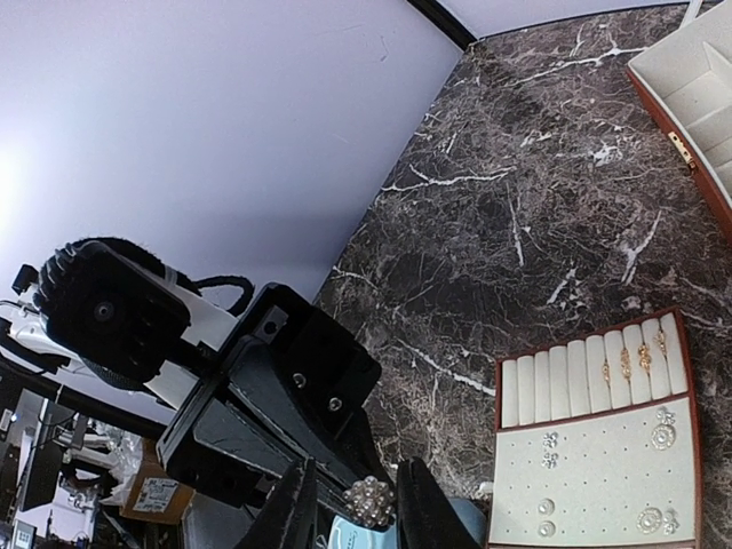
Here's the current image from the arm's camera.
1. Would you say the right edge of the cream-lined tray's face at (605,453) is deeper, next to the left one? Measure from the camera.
no
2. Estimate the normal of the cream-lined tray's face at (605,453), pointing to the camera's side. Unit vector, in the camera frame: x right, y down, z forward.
(-0.75, -0.44, -0.49)
